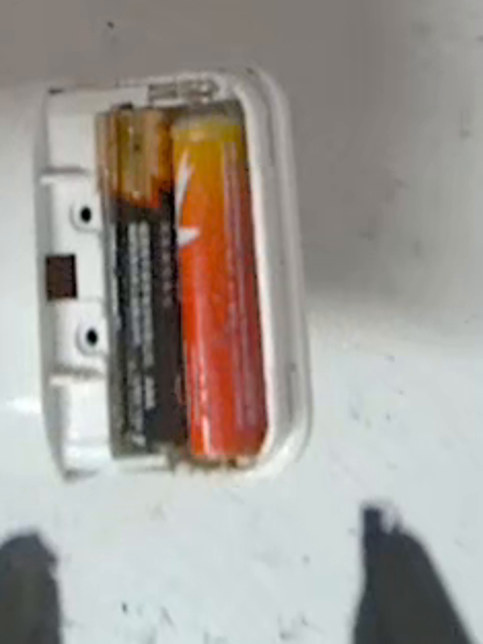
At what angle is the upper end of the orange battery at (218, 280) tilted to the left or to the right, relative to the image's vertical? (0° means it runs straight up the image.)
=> 3 degrees left
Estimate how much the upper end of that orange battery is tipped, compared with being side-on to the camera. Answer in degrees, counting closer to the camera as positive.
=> 5
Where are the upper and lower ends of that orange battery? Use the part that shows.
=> (209, 109) and (228, 462)
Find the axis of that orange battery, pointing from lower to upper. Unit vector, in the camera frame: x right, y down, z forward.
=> (-0.06, -0.99, -0.11)
